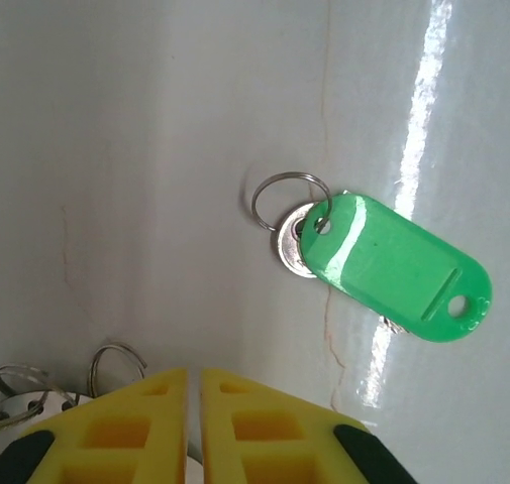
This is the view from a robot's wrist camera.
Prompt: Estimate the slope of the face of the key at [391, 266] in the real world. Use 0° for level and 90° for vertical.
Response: 5 deg

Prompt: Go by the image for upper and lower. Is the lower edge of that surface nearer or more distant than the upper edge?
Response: more distant

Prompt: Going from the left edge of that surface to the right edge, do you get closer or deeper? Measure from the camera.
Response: deeper

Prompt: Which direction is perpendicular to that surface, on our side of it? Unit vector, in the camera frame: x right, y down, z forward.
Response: x=0.14, y=0.13, z=-0.98

